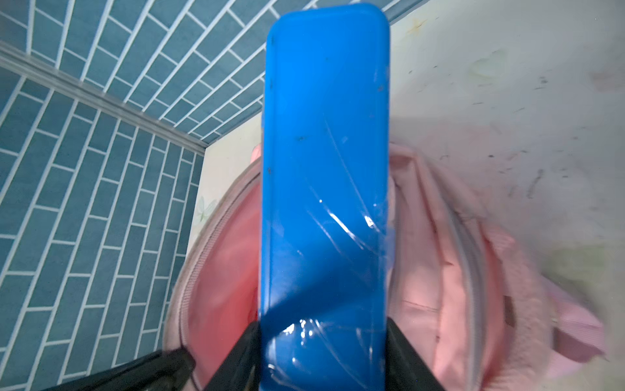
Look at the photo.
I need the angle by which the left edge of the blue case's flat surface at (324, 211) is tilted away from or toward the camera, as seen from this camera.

4 degrees away from the camera.

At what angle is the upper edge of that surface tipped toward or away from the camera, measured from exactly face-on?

1 degree away from the camera.

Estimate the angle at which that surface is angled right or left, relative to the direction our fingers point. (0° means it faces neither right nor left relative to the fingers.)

7 degrees left.

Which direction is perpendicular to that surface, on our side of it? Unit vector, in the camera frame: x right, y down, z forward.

(-0.12, -0.08, -0.99)

